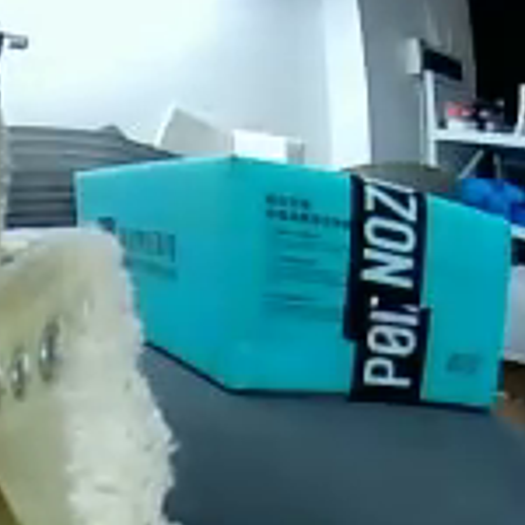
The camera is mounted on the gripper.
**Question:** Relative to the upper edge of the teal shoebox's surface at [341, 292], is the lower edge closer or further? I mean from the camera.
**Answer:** Further

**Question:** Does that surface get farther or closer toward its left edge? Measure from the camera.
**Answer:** Closer

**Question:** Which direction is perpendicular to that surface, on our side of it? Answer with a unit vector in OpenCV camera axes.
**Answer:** (0.47, 0.09, -0.88)

